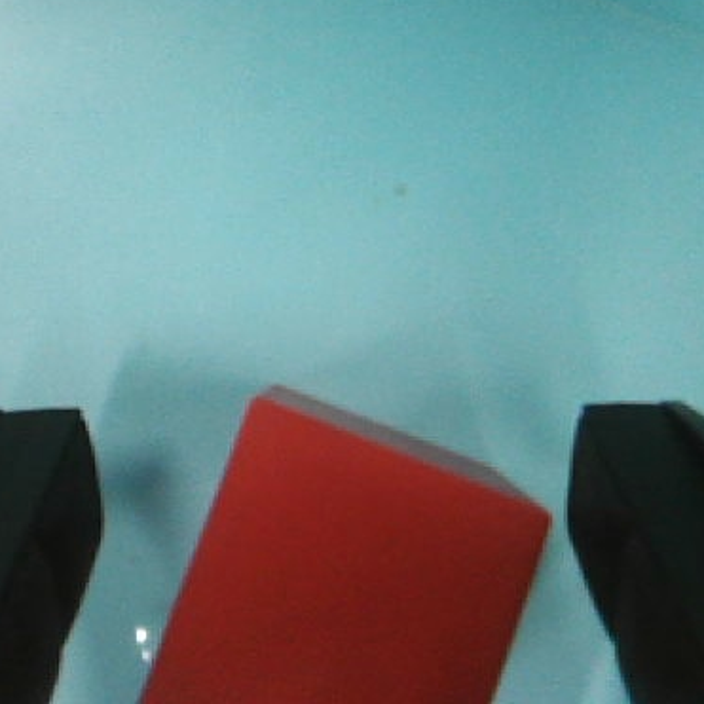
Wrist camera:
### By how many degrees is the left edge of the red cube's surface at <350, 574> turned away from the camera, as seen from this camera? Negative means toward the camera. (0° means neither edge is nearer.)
-1

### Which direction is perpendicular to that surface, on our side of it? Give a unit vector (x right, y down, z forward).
(0.02, 0.00, -1.00)

